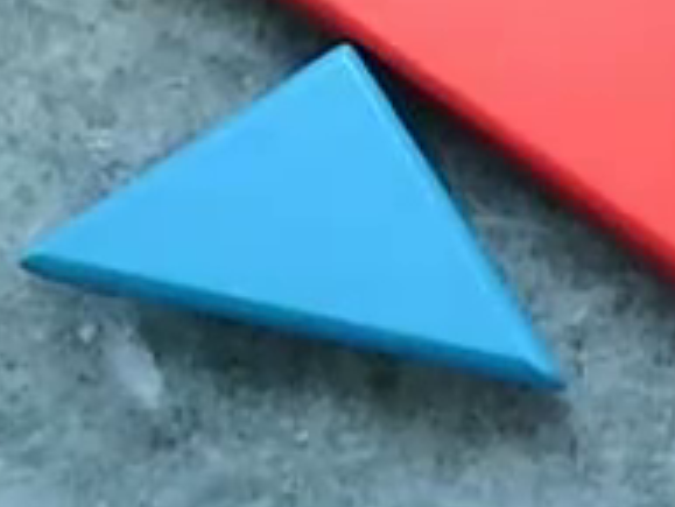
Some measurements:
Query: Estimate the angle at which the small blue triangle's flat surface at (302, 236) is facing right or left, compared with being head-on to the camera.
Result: 14° left.
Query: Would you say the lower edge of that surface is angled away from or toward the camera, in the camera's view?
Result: Toward.
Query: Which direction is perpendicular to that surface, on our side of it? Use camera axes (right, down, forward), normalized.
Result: x=-0.22, y=-0.20, z=-0.96
